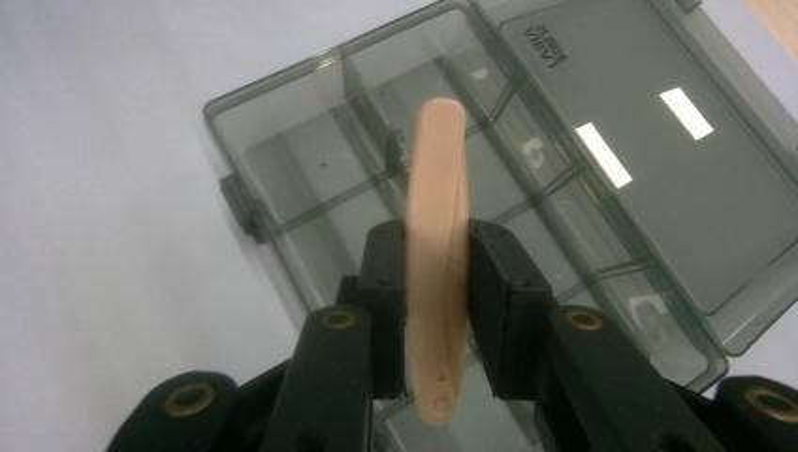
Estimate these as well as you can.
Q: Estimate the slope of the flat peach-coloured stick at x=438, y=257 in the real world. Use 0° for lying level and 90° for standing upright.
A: 24°
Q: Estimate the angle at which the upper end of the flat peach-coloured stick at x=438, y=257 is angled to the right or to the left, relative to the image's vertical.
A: 1° right
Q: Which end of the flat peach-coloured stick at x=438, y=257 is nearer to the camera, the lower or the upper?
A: Upper
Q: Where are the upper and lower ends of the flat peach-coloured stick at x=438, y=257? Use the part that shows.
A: x=440, y=98 and x=436, y=424
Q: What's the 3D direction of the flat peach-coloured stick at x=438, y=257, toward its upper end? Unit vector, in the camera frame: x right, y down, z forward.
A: x=-0.01, y=-0.98, z=-0.18
